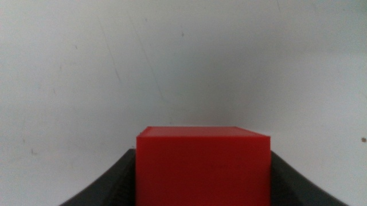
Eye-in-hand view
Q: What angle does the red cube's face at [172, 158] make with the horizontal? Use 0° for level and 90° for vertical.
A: 6 degrees
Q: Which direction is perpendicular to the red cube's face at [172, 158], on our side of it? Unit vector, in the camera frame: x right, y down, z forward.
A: x=0.04, y=-0.13, z=-0.99
